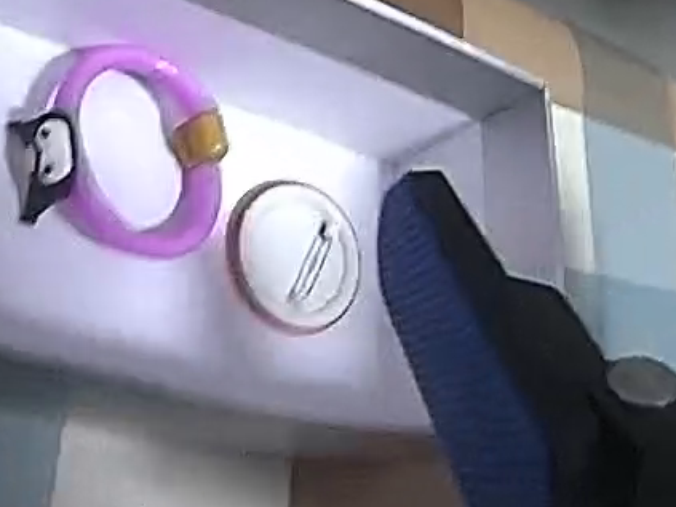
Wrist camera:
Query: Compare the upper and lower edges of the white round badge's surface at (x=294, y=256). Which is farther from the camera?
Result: Upper
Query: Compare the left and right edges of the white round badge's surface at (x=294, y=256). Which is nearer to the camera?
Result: Left
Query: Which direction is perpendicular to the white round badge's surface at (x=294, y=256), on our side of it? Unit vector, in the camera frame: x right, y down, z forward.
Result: x=0.61, y=-0.24, z=-0.75
